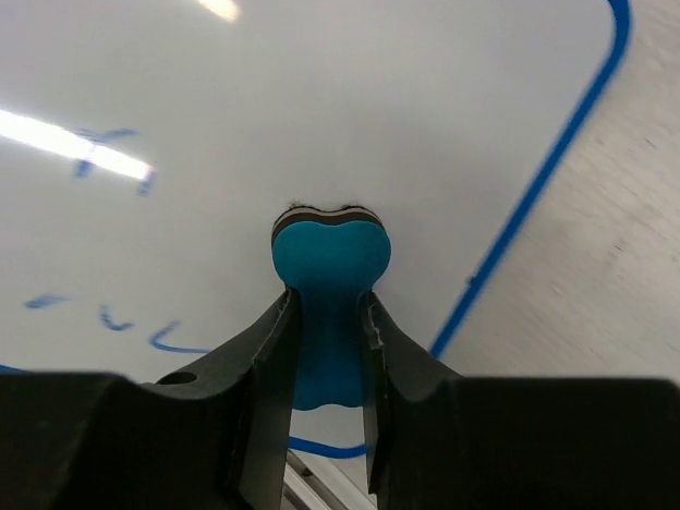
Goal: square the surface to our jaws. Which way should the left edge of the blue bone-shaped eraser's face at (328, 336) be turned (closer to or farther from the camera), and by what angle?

turn it farther from the camera by 7°

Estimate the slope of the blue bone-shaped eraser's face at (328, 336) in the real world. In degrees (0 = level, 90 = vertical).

35°

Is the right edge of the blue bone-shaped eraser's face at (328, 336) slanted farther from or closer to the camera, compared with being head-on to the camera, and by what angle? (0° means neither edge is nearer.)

farther from the camera by 6°

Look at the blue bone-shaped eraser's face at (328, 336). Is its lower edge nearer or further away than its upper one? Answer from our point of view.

further away

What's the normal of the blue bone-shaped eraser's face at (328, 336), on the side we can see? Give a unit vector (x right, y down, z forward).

x=0.10, y=0.42, z=-0.90

